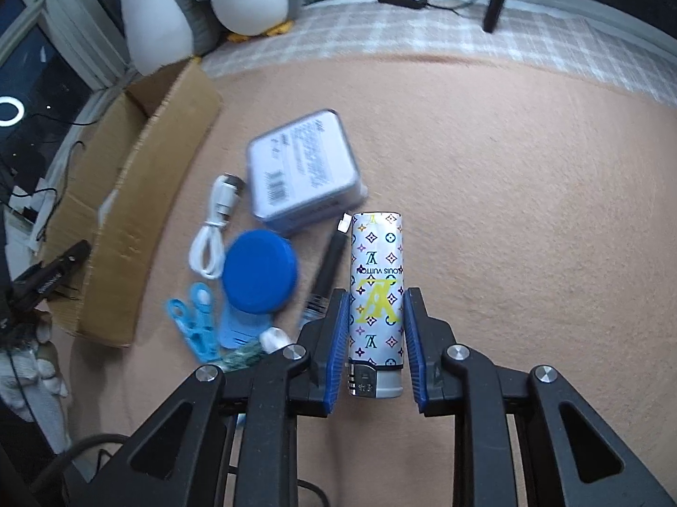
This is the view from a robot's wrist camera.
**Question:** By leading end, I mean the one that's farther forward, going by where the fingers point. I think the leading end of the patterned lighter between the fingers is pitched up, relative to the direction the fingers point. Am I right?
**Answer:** yes

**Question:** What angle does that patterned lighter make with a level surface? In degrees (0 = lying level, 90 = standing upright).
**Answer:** 3°

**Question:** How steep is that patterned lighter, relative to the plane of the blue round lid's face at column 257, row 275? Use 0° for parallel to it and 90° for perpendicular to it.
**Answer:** 2°

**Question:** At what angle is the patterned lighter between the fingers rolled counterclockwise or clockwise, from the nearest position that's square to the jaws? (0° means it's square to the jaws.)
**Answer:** 1° counterclockwise

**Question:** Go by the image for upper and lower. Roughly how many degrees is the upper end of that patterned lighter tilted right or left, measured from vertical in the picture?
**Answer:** 0°

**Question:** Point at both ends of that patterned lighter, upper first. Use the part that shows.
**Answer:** column 375, row 212 and column 376, row 397

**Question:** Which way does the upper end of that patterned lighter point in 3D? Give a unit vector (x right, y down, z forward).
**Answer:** [0.03, -0.97, 0.24]

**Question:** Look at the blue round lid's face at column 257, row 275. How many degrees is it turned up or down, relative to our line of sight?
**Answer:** 9° up

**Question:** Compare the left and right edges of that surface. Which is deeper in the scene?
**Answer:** the left edge

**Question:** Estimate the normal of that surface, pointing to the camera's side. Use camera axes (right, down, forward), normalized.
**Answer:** [-0.22, -0.20, -0.95]

